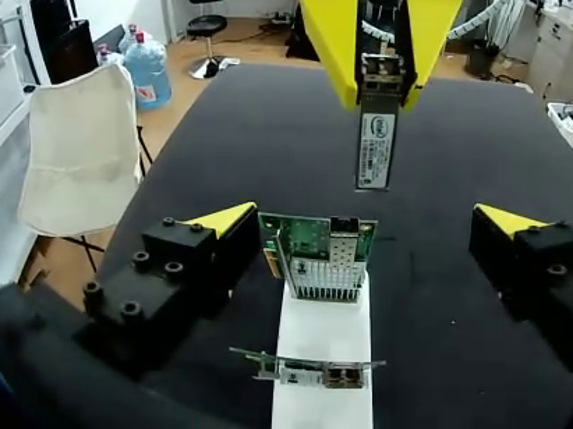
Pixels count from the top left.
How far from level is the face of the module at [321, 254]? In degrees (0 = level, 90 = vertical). 86 deg.
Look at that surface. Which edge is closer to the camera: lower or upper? Upper.
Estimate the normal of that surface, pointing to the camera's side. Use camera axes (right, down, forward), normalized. [-0.21, 0.78, -0.59]
